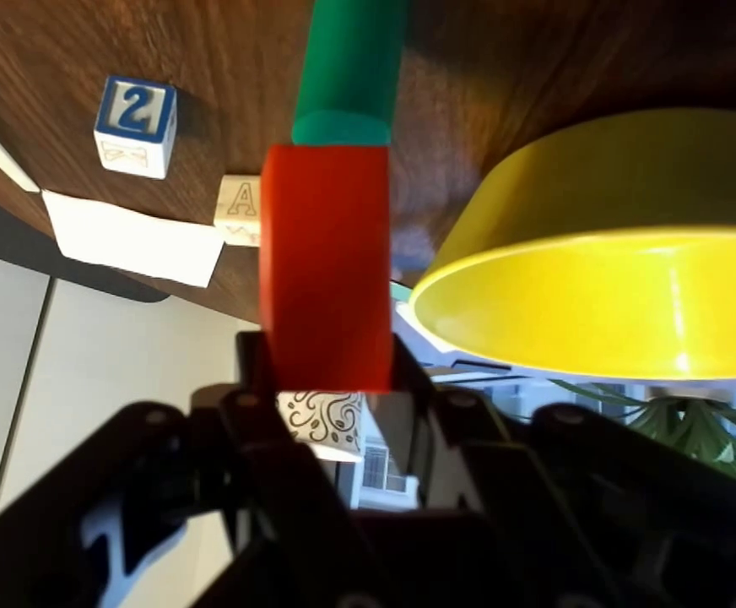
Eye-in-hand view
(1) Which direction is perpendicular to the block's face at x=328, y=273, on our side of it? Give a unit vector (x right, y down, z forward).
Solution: x=0.20, y=-0.08, z=-0.98
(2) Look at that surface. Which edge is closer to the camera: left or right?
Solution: left
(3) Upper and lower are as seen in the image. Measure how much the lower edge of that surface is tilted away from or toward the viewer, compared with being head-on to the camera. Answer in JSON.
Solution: {"direction": "toward", "degrees": 7}
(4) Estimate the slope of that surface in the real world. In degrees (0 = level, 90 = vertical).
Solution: 77°
